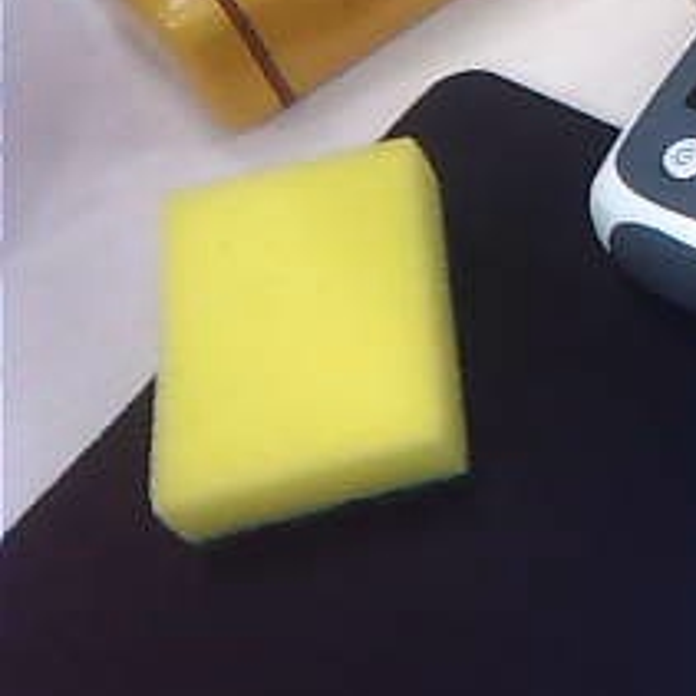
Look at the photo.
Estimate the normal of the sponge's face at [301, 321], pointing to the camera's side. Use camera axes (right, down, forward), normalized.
x=-0.30, y=-0.46, z=-0.84

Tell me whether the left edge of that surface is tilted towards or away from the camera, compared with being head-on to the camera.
away

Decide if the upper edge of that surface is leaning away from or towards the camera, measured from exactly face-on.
away

